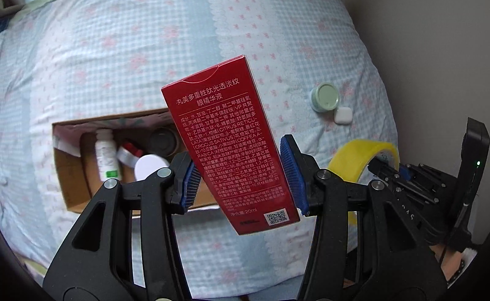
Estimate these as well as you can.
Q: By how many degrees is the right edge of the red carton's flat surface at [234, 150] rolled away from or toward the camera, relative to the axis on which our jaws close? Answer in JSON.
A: {"direction": "toward", "degrees": 1}
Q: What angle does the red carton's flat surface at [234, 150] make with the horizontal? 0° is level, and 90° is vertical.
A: 26 degrees
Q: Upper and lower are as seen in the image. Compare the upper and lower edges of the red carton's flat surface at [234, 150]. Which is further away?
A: lower
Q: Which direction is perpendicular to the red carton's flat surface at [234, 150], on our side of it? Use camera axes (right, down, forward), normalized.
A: [-0.01, 0.41, -0.91]
